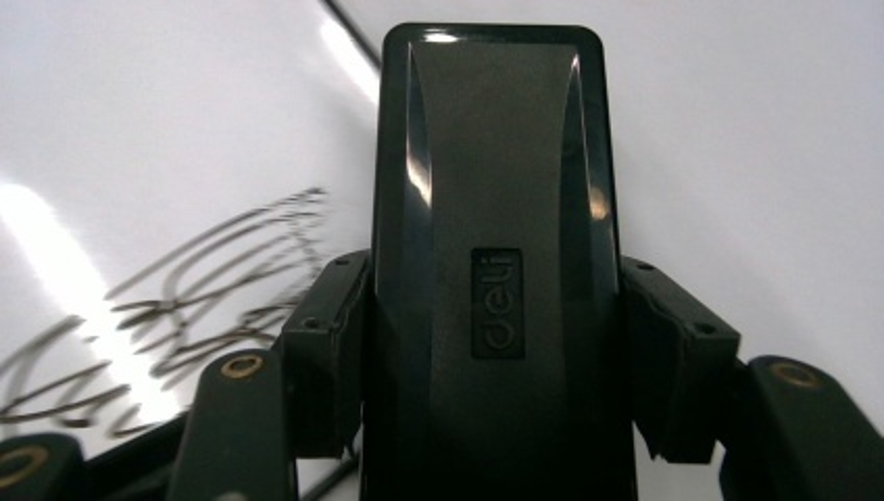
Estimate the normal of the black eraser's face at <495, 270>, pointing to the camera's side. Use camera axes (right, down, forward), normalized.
[-0.01, -0.21, -0.98]
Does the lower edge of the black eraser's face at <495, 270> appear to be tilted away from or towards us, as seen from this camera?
towards
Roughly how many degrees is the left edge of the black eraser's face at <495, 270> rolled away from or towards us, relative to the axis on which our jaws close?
1° away
